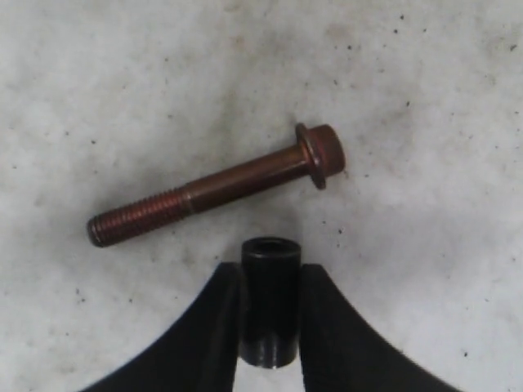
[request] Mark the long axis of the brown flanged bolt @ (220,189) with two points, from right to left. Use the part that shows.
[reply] (341,144) and (89,237)
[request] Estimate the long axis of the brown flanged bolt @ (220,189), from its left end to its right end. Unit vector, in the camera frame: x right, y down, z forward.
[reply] [0.94, -0.35, -0.01]
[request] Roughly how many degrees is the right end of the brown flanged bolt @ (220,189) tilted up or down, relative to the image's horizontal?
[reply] 20° up
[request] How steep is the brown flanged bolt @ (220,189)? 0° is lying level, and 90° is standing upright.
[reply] 5°
